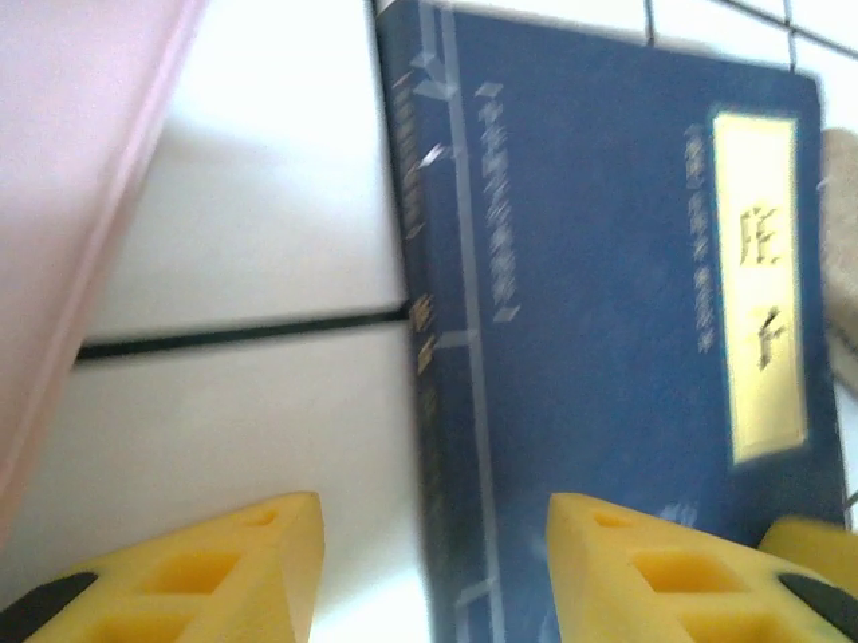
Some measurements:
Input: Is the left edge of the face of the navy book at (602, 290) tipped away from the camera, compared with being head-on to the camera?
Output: no
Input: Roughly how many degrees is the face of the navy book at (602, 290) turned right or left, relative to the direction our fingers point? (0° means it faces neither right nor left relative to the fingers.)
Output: 29 degrees right
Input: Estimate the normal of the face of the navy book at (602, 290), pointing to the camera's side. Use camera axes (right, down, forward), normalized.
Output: x=0.44, y=-0.03, z=-0.90
